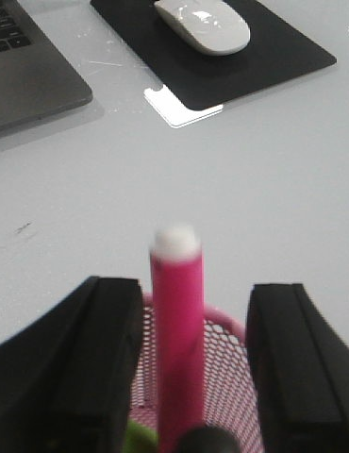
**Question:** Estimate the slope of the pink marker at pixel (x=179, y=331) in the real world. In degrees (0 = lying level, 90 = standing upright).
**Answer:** 60 degrees

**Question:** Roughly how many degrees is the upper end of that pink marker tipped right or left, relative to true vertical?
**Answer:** 6 degrees left

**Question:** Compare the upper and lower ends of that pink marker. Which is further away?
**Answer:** the lower end

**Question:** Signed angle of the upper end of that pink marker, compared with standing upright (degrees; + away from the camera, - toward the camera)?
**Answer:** 30

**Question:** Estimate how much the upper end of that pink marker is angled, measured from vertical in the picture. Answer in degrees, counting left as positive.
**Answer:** 1

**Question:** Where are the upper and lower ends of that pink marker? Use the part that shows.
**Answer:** (x=176, y=226) and (x=181, y=451)

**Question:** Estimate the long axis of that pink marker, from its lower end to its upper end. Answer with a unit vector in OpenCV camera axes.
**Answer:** (-0.03, -0.93, -0.36)

